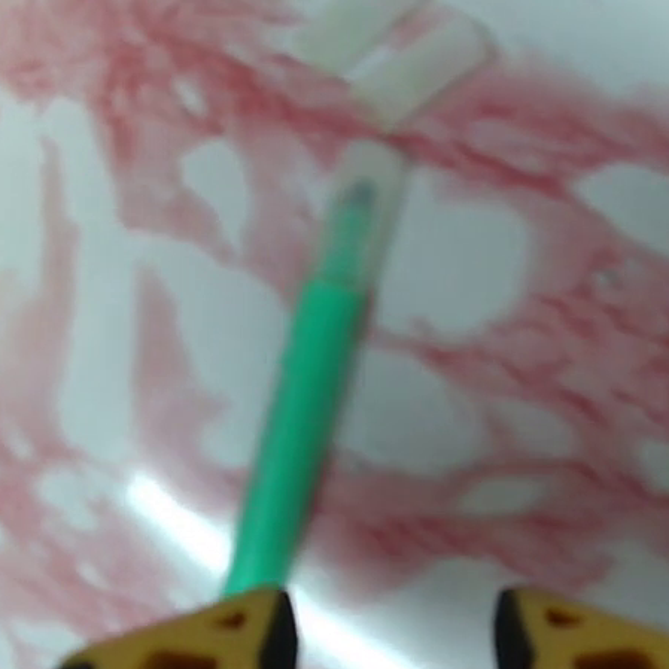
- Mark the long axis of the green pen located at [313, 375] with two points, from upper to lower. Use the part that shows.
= [386, 145] and [248, 602]
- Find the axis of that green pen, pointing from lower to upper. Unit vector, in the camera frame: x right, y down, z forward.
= (0.29, -0.95, 0.14)
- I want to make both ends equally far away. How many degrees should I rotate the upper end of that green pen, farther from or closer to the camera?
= Turn it closer to the camera by 5 deg
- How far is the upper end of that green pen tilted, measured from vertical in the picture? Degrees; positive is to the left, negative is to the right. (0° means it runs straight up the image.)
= -17
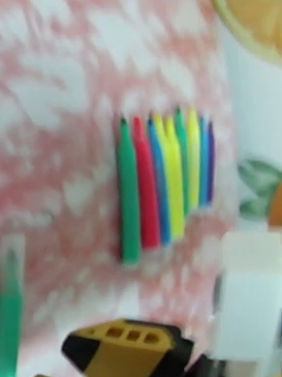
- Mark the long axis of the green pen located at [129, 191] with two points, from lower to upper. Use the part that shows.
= [131, 264] and [121, 118]
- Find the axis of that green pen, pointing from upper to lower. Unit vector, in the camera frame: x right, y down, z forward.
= (0.08, 1.00, 0.05)
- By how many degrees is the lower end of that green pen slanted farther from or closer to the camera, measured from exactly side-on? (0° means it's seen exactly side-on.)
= Farther from the camera by 3 deg
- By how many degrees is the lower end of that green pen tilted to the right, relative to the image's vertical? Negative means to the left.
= 4
